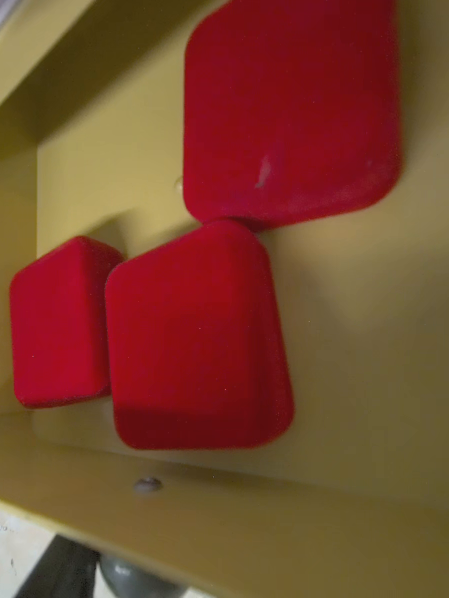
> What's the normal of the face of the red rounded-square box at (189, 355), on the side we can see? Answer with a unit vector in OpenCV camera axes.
(-0.41, -0.06, -0.91)
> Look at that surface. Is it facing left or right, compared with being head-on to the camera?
Left.
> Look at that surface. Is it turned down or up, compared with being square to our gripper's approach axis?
Up.
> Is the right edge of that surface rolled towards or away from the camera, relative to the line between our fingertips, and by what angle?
35 degrees towards.
